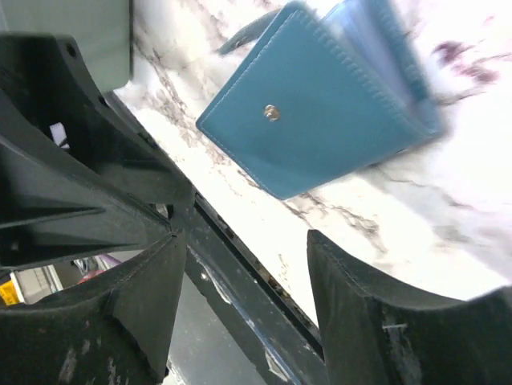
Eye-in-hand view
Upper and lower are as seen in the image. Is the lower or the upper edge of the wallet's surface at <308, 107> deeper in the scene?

the lower edge

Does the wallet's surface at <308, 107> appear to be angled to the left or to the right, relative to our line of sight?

to the left

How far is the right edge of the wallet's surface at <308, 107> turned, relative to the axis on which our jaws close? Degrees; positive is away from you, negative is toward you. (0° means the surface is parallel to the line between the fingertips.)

-27

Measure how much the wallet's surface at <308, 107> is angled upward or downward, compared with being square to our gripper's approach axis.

downward by 4°

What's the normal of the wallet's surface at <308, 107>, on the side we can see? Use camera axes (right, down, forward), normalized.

[-0.45, 0.73, -0.52]

